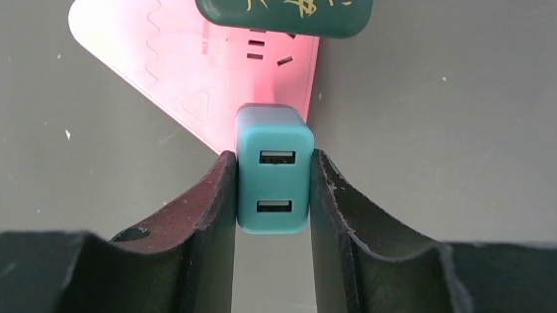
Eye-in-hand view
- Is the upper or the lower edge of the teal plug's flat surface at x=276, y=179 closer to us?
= upper
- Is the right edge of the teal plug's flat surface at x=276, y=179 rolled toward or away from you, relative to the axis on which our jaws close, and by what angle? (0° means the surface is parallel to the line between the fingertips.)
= 3 degrees away
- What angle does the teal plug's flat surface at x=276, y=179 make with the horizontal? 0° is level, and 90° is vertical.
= 14 degrees
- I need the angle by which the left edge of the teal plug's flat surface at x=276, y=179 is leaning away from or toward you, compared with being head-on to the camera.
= 3 degrees toward
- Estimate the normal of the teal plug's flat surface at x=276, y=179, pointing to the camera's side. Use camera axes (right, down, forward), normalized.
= x=0.05, y=0.33, z=-0.94
